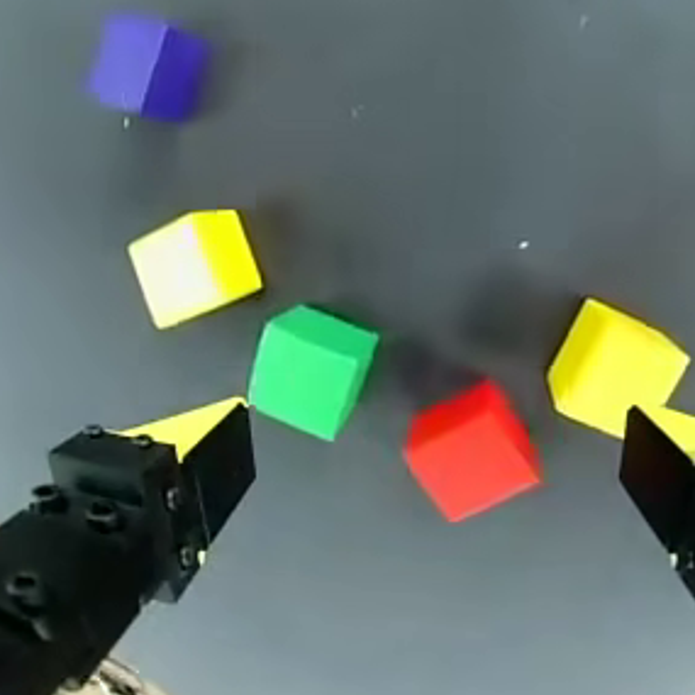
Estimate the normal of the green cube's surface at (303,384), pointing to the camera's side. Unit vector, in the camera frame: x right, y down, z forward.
[-0.27, 0.31, -0.91]
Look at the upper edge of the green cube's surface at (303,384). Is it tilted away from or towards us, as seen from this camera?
towards
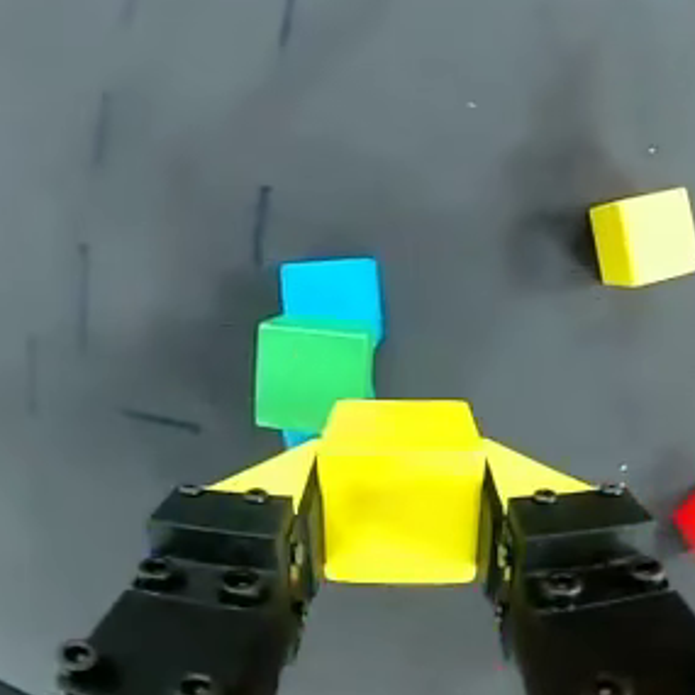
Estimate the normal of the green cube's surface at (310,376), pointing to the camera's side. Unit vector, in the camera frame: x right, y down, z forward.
[-0.12, 0.12, -0.99]
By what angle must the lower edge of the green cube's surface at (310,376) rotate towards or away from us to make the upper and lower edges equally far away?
turn it 10 deg towards us
